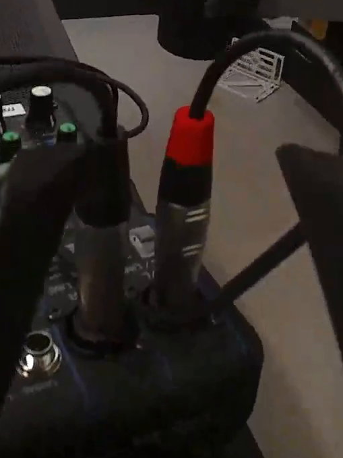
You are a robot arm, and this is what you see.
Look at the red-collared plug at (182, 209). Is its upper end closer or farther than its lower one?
closer
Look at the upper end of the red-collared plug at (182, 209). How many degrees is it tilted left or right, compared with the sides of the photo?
6° right
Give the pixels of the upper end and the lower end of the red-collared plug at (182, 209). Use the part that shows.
(193, 107) and (171, 317)
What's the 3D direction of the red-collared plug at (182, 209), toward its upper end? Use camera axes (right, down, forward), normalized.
x=0.09, y=-0.83, z=-0.55
